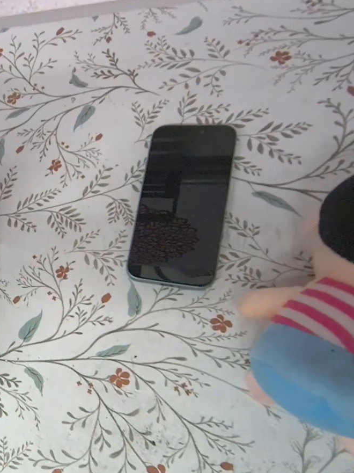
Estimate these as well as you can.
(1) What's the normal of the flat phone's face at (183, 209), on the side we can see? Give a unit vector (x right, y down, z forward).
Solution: (0.11, -0.42, -0.90)
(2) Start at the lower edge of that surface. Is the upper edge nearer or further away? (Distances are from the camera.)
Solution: Further away
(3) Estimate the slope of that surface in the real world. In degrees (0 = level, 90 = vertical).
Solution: 1 deg
